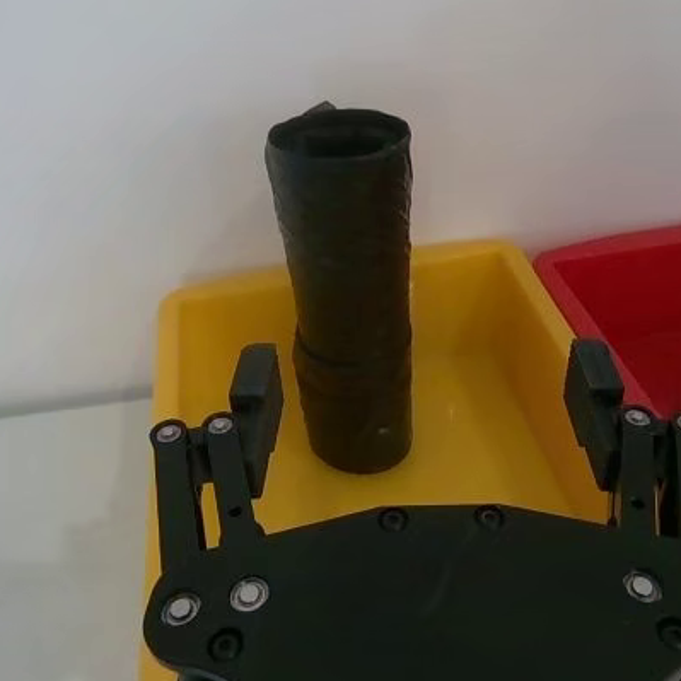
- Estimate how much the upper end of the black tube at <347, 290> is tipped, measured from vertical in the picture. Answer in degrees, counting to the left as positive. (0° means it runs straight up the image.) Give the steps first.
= Ends: upper <330, 106>; lower <364, 472>
Result: 5
